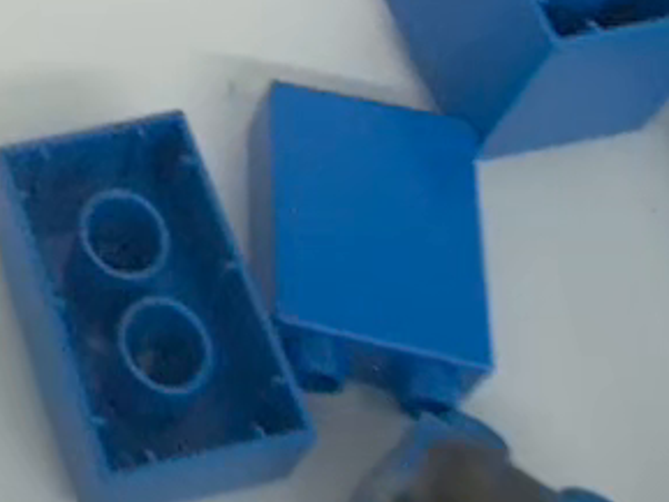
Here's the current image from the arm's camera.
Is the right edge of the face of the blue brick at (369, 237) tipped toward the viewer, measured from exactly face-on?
no
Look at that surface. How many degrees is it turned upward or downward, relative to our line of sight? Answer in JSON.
{"direction": "up", "degrees": 25}
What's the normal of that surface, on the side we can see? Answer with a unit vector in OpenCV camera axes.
(0.27, -0.39, -0.88)
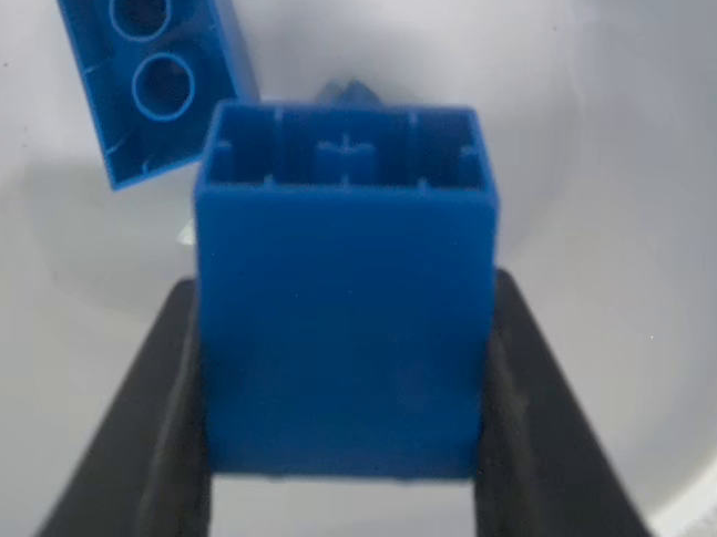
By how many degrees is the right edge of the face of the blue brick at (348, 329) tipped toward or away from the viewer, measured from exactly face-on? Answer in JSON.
{"direction": "none", "degrees": 0}
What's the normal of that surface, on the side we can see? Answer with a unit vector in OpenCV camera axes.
(0.01, 0.57, -0.82)
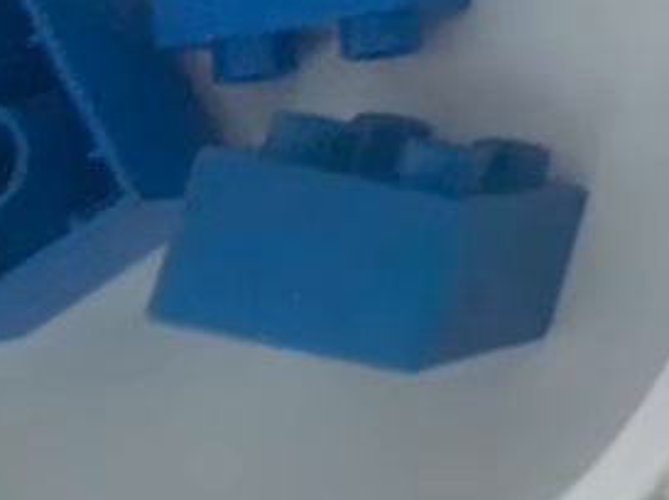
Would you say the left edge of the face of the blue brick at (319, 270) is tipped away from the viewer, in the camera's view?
yes
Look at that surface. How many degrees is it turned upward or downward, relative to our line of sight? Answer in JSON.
{"direction": "down", "degrees": 6}
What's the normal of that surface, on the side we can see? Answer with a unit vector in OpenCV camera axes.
(-0.49, 0.08, -0.87)
